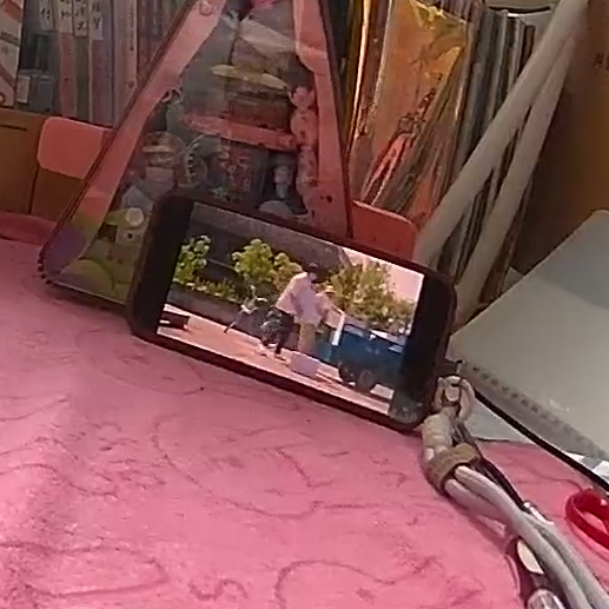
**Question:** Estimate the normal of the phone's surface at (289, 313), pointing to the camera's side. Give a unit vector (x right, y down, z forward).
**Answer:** [0.03, -0.19, -0.98]

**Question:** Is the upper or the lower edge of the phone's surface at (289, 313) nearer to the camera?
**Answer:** The lower edge.

